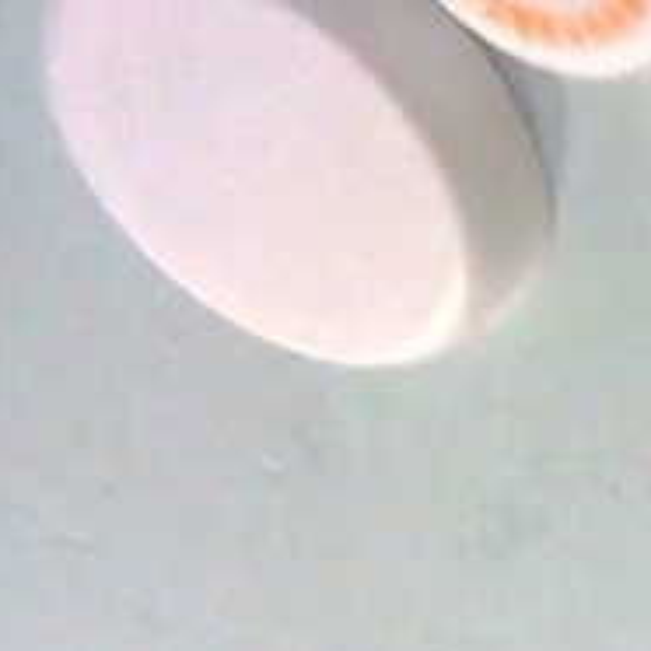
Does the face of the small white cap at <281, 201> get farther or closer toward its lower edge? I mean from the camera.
farther
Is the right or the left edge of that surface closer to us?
right
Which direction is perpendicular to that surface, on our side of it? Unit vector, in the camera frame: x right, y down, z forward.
x=-0.57, y=0.41, z=-0.71
